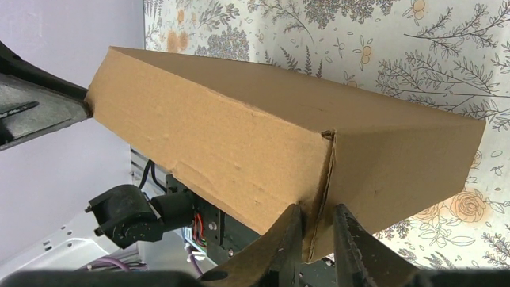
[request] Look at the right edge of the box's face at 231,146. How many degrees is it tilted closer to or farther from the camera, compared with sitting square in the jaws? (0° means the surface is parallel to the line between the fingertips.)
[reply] 38° closer.
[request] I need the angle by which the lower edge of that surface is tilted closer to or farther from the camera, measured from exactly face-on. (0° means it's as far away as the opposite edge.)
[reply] 3° closer.
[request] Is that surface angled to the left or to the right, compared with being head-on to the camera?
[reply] Left.
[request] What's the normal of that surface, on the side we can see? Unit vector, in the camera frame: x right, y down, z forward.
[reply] [-0.76, -0.04, -0.65]
